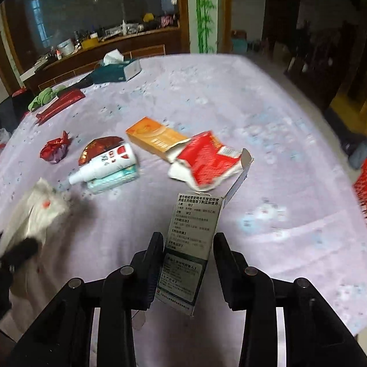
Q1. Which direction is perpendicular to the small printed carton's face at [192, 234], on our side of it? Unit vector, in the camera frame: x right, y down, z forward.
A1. [-0.52, -0.39, -0.76]

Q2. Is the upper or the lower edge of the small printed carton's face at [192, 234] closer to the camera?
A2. Lower

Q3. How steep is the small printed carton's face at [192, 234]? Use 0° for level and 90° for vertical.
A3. 28°

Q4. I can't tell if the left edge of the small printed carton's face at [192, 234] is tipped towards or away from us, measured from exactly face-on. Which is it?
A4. Away

